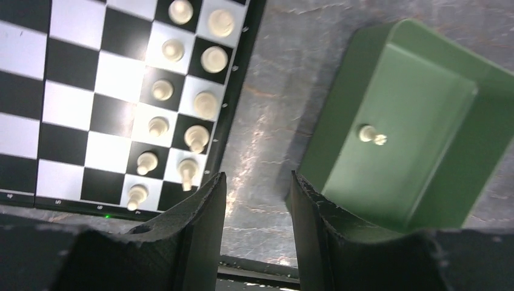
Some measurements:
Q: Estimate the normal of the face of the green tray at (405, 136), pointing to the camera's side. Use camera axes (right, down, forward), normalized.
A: x=0.21, y=0.31, z=-0.93
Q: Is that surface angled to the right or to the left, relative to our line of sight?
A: To the right
